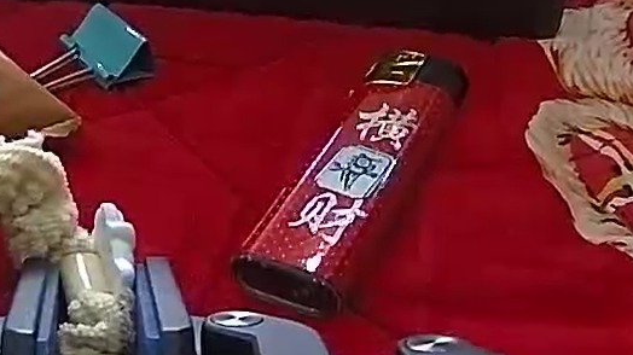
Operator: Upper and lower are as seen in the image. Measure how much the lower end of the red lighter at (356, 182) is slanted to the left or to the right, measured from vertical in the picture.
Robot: 33° to the left
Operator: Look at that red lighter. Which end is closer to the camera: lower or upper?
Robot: the lower end
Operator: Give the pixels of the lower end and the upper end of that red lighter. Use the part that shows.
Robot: (271, 308) and (437, 53)
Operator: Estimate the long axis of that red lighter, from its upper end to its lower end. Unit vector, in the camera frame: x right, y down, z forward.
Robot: x=-0.43, y=0.60, z=-0.68
